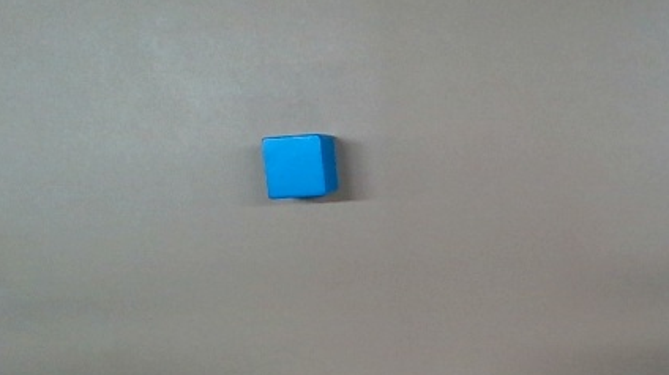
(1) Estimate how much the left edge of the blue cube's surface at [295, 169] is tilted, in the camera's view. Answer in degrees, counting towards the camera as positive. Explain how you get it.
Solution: Normal (right, down, forward): x=-0.20, y=0.06, z=-0.98
Result: -15
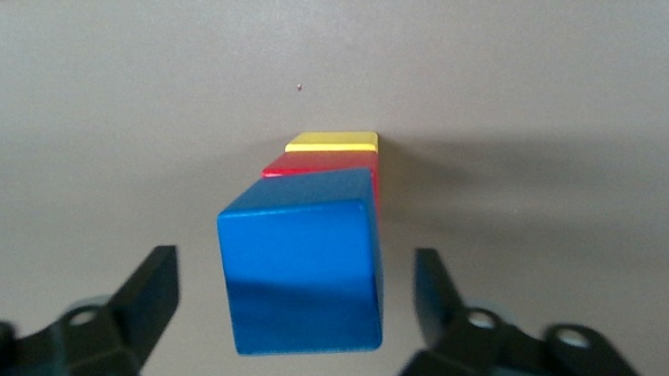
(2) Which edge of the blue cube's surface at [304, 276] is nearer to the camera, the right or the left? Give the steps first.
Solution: Normal (right, down, forward): x=-0.11, y=0.26, z=-0.96
Result: The right edge.
